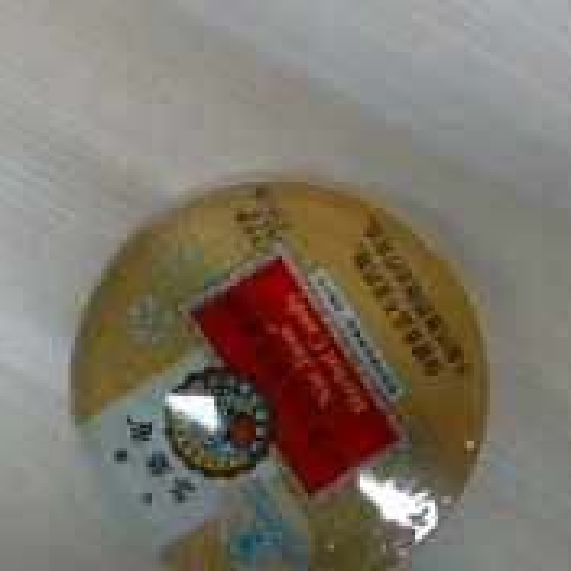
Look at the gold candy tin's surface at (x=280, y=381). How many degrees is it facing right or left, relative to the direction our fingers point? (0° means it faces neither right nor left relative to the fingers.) left by 2 degrees
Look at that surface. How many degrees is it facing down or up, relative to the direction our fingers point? up by 20 degrees
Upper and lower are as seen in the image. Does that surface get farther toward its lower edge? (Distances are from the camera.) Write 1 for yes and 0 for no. 1
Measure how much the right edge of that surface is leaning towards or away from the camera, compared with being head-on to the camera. away from the camera by 4 degrees
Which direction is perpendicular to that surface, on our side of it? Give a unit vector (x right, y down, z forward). x=0.07, y=0.10, z=-0.99
